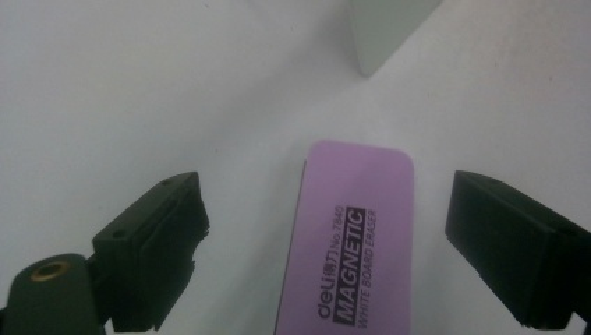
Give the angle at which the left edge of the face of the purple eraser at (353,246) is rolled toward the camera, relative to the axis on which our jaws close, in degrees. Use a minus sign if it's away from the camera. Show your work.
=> Normal (right, down, forward): (-0.04, -0.44, -0.90)
Line between the fingertips: (1.00, 0.00, 0.00)
Result: -2
